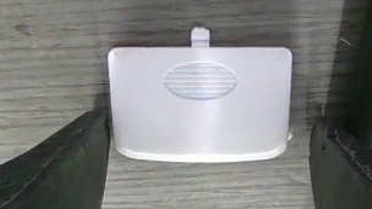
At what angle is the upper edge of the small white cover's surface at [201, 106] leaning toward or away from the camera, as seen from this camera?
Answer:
21 degrees toward
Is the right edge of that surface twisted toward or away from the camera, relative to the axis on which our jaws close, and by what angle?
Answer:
2 degrees toward
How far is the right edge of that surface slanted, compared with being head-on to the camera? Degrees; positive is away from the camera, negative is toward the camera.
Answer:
-4
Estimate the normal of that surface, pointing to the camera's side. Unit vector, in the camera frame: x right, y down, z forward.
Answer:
[-0.09, 0.36, -0.93]
